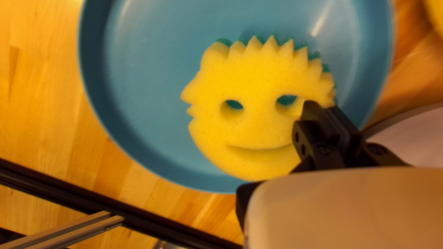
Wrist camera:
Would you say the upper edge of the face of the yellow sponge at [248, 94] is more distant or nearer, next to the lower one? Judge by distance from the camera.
Nearer
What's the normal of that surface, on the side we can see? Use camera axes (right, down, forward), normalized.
x=-0.13, y=0.45, z=-0.88
